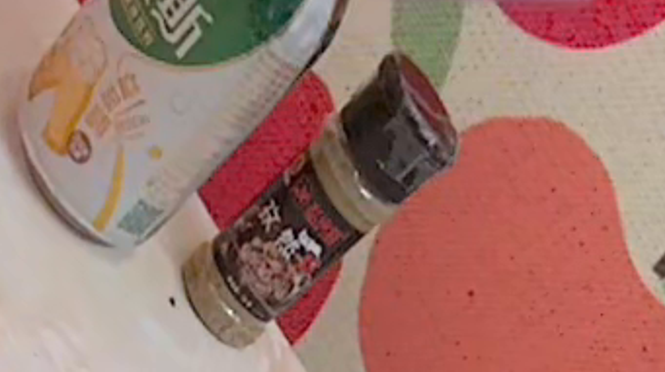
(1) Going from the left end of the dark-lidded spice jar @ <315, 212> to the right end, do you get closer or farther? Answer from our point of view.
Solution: closer
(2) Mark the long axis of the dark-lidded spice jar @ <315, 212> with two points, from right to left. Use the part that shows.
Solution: <437, 91> and <203, 324>
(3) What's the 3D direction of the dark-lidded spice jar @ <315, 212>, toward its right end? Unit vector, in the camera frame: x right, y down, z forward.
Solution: (0.73, -0.60, -0.33)
